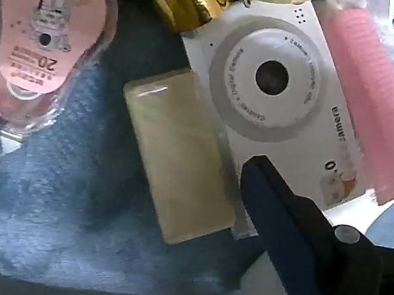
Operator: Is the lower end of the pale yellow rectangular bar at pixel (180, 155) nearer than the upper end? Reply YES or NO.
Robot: NO
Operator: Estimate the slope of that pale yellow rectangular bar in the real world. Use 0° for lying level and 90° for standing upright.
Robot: 6 degrees
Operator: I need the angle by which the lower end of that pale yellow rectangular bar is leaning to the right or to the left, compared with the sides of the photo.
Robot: 16 degrees to the right
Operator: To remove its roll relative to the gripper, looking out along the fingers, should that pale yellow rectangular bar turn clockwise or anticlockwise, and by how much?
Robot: turn it 18 degrees clockwise
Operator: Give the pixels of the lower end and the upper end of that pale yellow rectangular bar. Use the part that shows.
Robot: (202, 236) and (156, 73)
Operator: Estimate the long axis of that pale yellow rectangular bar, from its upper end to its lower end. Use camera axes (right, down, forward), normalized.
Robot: x=0.26, y=0.93, z=0.27
